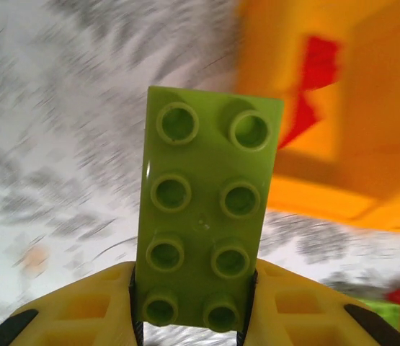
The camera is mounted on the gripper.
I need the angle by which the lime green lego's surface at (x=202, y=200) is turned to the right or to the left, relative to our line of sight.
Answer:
Right by 2°
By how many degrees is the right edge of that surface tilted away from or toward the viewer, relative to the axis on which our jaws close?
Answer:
Toward by 1°
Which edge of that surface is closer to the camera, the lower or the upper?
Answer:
Upper
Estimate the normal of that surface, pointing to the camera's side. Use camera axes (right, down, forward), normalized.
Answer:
x=0.03, y=0.20, z=-0.98
